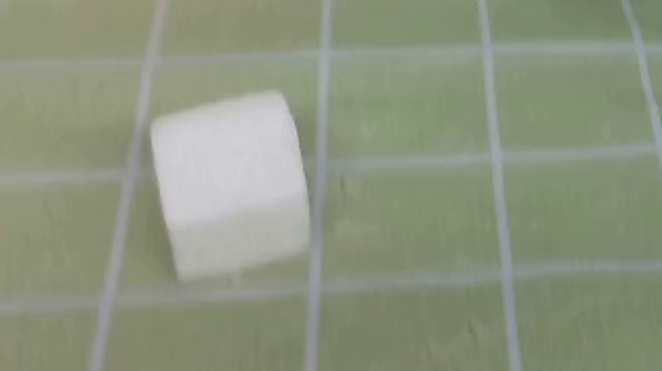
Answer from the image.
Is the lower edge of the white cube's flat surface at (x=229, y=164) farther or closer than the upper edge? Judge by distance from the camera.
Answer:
closer
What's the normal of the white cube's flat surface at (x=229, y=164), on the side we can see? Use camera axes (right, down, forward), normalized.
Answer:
(-0.06, -0.56, -0.83)
